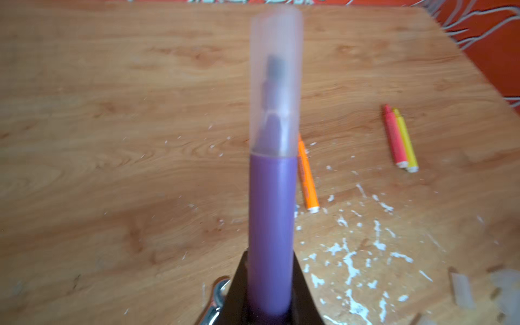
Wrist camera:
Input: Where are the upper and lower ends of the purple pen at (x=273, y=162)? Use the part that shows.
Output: (x=277, y=6) and (x=268, y=324)
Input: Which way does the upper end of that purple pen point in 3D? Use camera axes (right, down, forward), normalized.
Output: (0.02, -0.98, -0.18)
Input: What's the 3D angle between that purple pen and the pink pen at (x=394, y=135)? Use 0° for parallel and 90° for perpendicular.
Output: 34°
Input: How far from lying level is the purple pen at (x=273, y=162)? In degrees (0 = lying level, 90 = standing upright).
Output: 33°
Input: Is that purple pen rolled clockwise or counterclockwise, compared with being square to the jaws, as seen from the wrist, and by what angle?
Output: CW by 1°
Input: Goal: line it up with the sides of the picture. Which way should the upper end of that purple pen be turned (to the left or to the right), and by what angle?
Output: Turn it left by 2°
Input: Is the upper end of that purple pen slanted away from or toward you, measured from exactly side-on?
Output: Toward
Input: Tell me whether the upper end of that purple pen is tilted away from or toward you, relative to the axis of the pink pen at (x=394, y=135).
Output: Toward
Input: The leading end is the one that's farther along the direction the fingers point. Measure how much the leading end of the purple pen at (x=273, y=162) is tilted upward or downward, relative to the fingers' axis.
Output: Up by 72°
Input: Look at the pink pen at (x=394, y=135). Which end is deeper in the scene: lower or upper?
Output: Upper
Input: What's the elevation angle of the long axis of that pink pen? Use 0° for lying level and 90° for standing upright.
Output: 0°
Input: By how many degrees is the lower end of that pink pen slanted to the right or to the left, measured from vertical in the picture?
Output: Right by 15°
